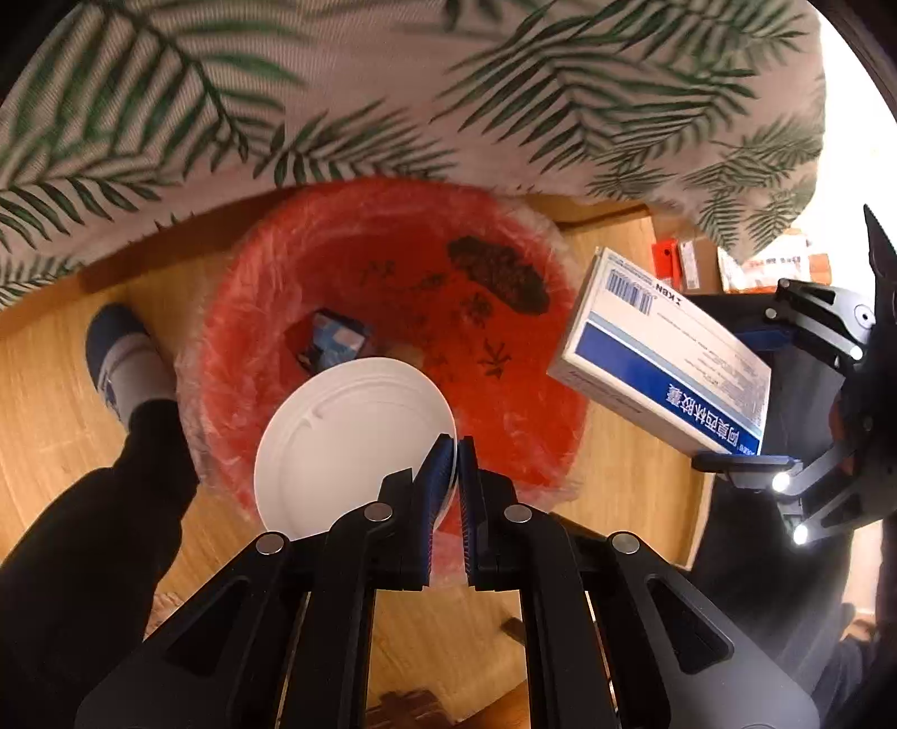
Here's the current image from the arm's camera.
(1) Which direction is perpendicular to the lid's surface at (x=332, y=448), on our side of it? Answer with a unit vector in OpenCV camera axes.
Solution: (0.02, -0.55, -0.83)
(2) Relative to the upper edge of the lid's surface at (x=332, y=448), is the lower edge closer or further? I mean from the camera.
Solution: Closer
